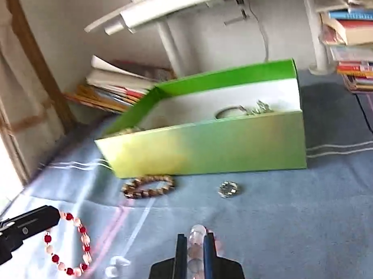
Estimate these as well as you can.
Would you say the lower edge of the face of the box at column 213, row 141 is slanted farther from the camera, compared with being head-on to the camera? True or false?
True
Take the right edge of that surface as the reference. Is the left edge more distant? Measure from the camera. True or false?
True
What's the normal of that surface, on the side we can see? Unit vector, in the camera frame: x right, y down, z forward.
[-0.32, 0.55, -0.77]
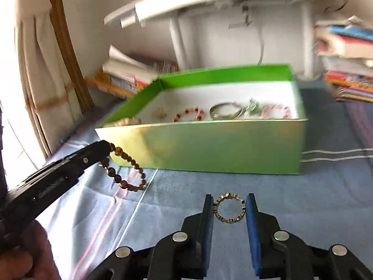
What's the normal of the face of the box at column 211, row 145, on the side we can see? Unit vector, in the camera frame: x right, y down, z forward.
[-0.35, 0.61, -0.71]
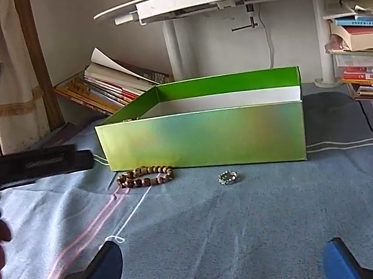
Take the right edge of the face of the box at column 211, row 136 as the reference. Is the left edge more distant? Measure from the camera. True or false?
True
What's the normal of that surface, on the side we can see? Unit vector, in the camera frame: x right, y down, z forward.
[-0.32, 0.44, -0.84]
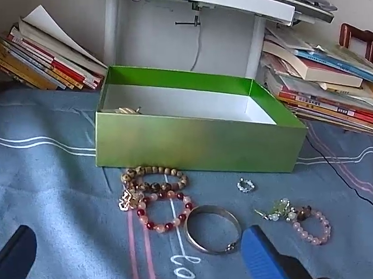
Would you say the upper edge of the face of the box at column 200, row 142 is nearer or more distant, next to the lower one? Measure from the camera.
Nearer
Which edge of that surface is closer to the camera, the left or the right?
Left
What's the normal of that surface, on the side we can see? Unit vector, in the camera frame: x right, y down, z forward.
[0.17, 0.50, -0.85]
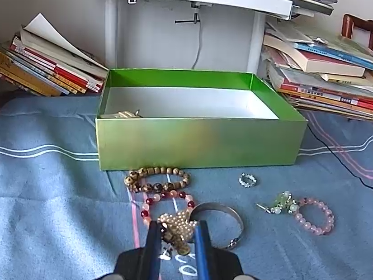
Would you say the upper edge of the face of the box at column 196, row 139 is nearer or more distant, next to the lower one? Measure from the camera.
Nearer
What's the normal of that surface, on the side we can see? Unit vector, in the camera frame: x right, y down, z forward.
[0.17, 0.51, -0.84]
